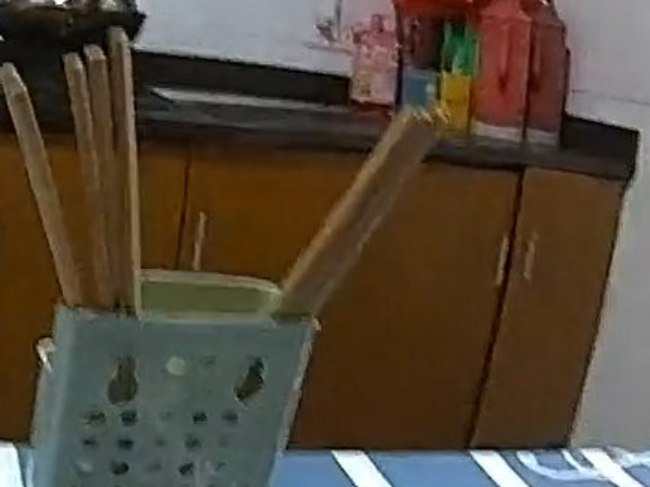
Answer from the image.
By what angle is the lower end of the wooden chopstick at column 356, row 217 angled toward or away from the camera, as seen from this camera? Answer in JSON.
{"direction": "away", "degrees": 17}
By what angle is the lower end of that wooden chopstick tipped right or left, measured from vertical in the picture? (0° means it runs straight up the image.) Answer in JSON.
{"direction": "left", "degrees": 34}
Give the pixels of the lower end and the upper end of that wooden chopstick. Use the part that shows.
column 284, row 320 and column 424, row 111
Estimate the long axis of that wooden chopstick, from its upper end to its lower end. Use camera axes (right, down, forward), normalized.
x=-0.55, y=0.77, z=0.33
